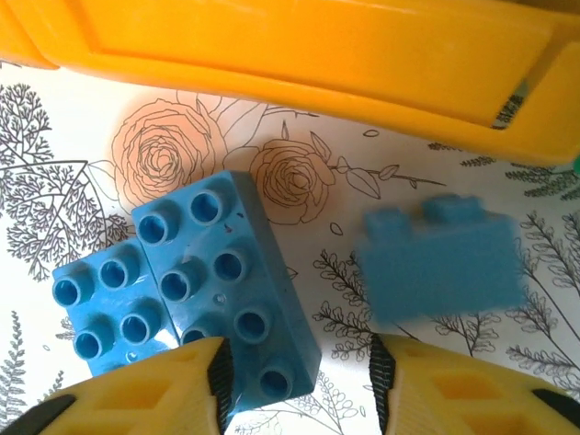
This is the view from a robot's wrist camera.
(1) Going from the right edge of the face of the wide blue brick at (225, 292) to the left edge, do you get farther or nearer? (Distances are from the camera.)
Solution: farther
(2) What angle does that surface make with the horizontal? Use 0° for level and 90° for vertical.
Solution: 5 deg
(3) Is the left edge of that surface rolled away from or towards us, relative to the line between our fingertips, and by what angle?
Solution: 5 deg away
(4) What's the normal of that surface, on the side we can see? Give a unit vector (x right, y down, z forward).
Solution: (-0.11, 0.06, -0.99)
